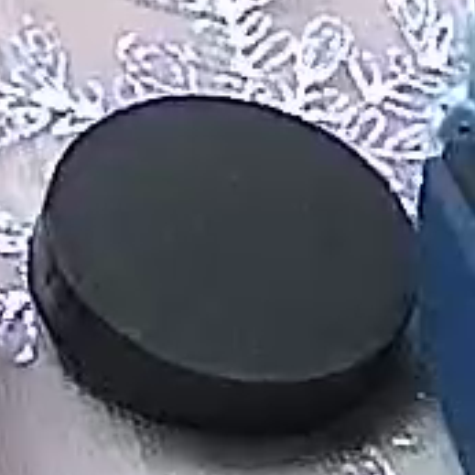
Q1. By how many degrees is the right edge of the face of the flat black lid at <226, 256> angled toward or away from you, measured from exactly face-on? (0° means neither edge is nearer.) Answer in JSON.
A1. {"direction": "away", "degrees": 6}

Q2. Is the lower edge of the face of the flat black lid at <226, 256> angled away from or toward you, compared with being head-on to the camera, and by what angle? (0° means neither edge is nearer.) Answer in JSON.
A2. {"direction": "toward", "degrees": 44}

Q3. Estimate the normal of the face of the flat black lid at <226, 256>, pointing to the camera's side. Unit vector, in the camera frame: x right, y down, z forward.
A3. x=0.08, y=-0.71, z=-0.70

